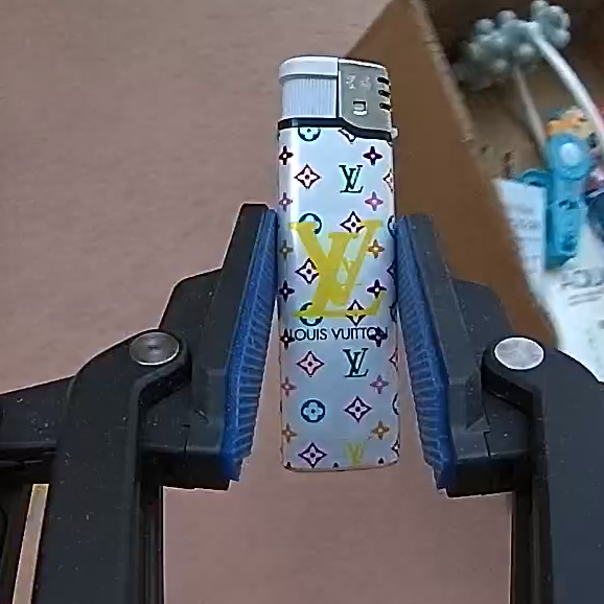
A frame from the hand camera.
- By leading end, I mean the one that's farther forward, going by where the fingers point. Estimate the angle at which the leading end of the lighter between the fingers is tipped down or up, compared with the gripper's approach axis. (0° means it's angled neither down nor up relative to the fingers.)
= Up by 52 deg
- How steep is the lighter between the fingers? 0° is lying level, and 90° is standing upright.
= 9 deg
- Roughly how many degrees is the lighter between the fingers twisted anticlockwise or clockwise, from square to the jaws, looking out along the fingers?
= Anticlockwise by 1 deg
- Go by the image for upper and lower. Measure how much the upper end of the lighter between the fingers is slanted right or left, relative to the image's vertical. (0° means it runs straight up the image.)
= Left by 1 deg
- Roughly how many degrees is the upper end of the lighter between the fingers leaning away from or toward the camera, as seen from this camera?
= Away from the camera by 5 deg
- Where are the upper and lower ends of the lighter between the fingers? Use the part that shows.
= (336, 56) and (341, 471)
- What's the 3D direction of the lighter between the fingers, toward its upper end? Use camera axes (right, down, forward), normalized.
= (0.00, -1.00, 0.02)
